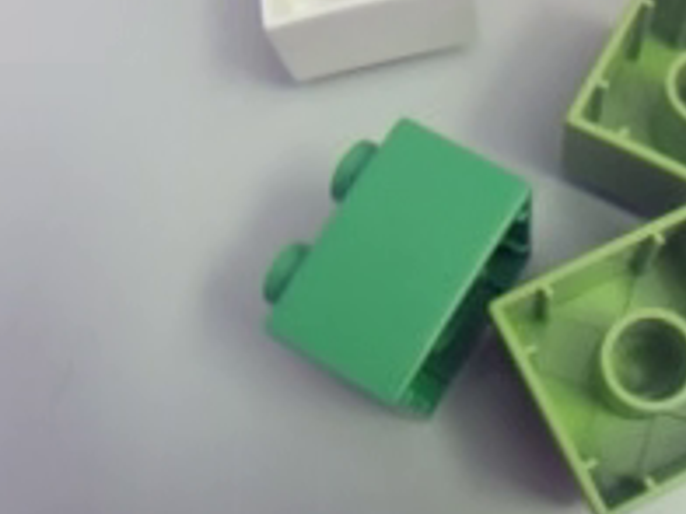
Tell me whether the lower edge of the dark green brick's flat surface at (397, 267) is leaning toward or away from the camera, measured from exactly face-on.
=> toward
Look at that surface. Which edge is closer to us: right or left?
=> the right edge
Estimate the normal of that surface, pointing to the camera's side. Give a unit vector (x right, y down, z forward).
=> x=-0.21, y=-0.25, z=-0.94
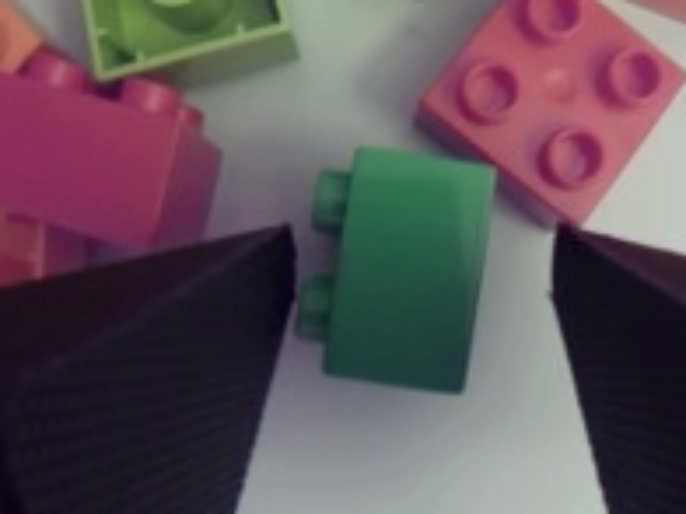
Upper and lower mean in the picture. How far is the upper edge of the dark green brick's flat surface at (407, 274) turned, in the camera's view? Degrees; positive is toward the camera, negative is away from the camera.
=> 2
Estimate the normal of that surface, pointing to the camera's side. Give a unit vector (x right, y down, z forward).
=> x=-0.02, y=0.02, z=-1.00
